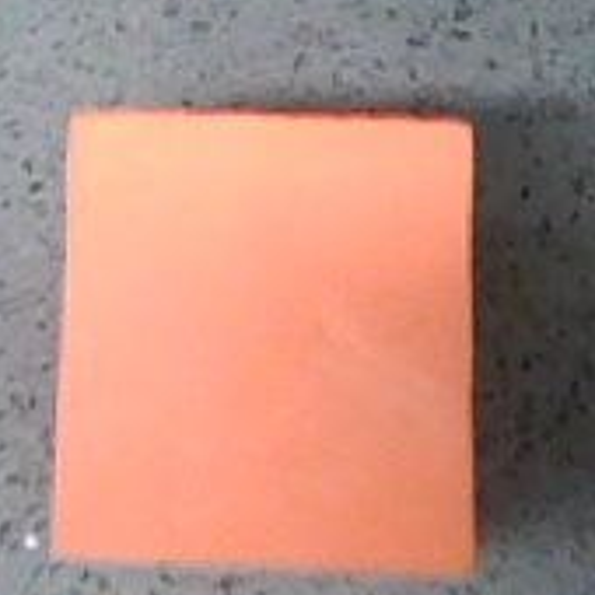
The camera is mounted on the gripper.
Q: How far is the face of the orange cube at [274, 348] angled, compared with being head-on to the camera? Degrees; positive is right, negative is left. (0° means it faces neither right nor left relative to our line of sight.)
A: 1
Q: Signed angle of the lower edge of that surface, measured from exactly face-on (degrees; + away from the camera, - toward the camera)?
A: -8
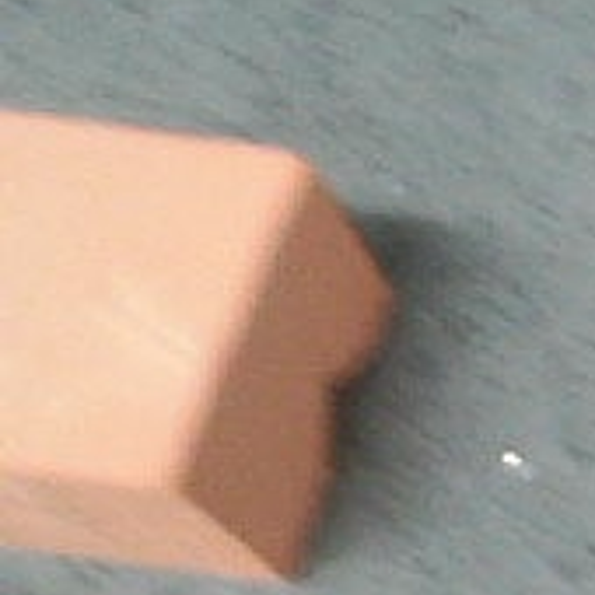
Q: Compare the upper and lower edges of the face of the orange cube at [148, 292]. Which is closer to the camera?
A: lower
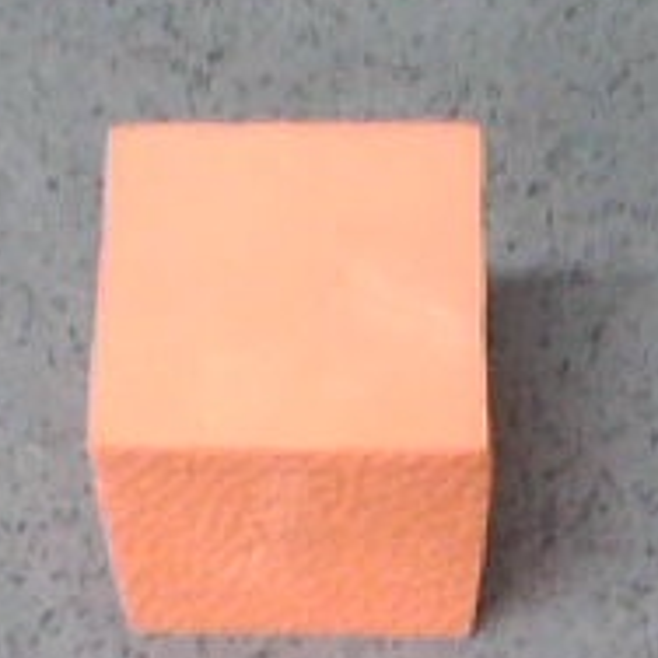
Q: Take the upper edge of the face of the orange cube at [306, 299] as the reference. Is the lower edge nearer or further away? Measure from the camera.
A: nearer
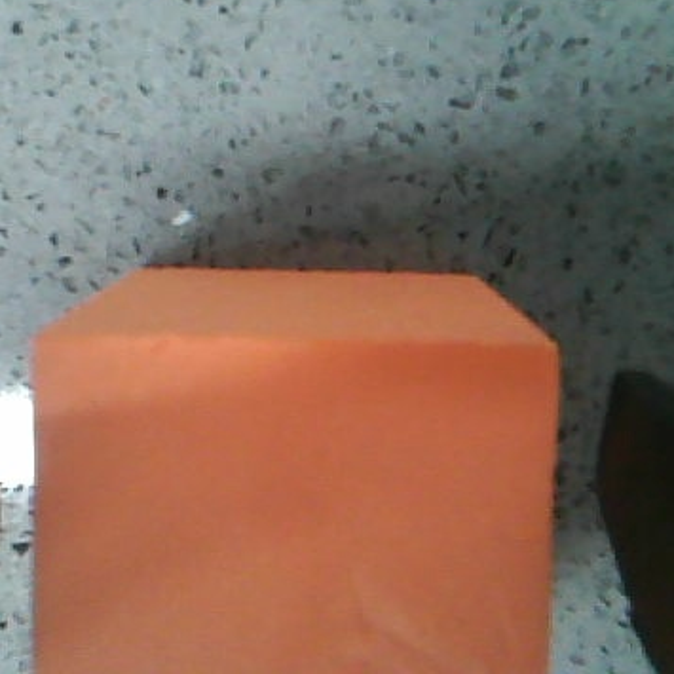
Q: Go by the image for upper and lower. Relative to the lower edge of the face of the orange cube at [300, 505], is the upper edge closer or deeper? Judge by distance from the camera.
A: closer
